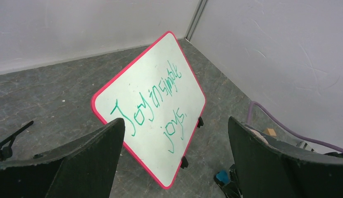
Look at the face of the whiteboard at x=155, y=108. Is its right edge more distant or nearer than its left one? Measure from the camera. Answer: More distant
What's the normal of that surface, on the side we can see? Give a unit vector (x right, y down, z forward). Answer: (0.78, -0.16, -0.60)
